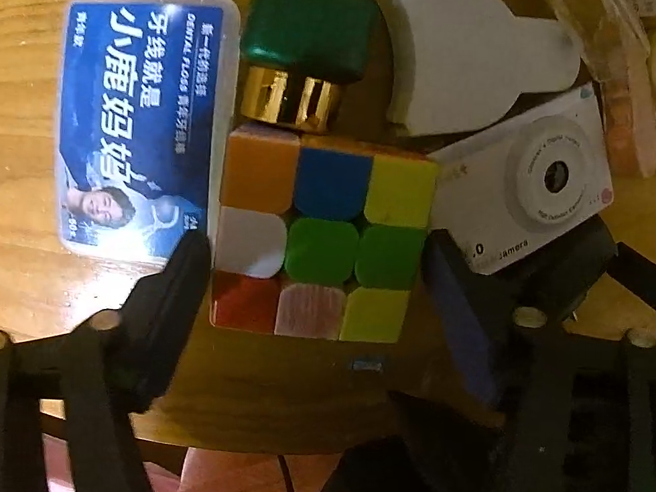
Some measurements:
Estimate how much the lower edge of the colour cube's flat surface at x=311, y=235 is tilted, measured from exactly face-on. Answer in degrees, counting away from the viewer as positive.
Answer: 19
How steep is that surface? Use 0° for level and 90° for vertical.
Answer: 2°
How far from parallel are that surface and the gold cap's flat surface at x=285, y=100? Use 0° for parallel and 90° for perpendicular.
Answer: 9°
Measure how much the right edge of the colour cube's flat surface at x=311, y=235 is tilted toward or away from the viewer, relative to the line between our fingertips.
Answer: 2° away from the viewer
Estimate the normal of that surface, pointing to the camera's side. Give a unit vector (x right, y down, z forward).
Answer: [0.08, 0.35, -0.93]
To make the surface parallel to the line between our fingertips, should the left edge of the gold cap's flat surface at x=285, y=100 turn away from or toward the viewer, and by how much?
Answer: Turn it 8° away from the viewer
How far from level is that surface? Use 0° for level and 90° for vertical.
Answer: 8°
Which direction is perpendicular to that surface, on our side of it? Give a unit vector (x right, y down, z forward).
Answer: [0.19, 0.44, -0.88]
